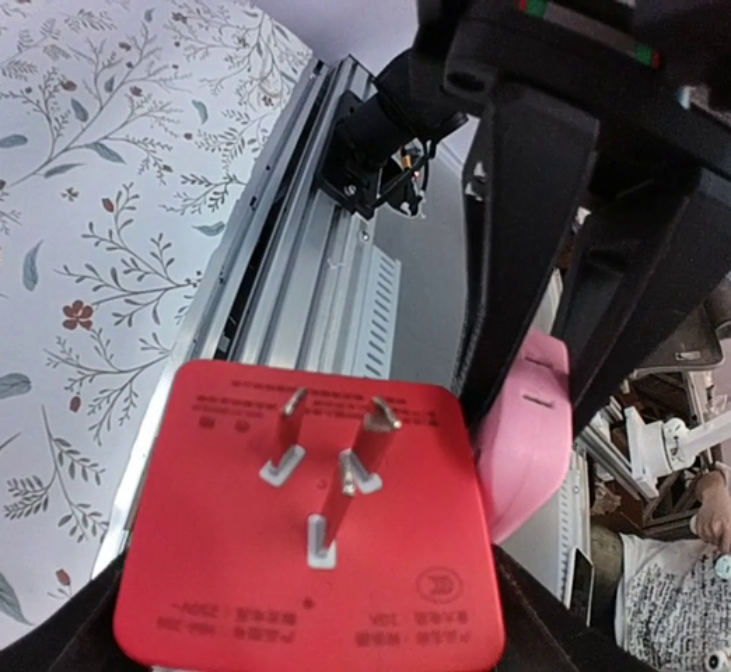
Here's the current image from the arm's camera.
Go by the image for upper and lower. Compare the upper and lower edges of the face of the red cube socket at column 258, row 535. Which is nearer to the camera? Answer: lower
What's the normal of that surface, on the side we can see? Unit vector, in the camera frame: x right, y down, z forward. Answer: (0.18, -0.69, -0.70)
